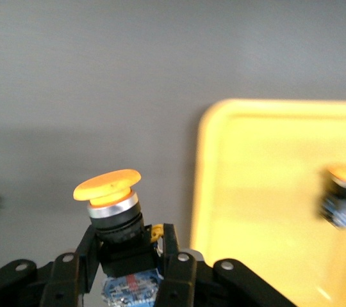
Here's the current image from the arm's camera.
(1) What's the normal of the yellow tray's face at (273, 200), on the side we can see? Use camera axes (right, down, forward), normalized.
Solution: (0.10, 0.28, -0.95)
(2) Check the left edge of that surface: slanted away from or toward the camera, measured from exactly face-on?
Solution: toward
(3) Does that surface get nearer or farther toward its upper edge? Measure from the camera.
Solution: nearer
